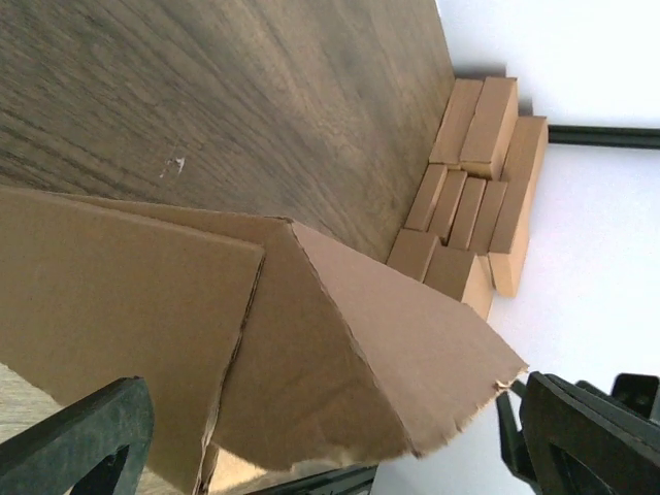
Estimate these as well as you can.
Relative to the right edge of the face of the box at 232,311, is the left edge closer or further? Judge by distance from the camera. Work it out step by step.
Normal (right, down, forward): [-0.45, -0.22, -0.87]
Result: further
